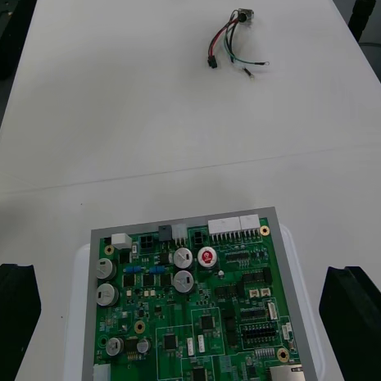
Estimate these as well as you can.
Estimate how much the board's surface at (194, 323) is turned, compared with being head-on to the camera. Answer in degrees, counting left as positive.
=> 6
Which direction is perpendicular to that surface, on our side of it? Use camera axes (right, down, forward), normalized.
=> [-0.11, -0.32, -0.94]
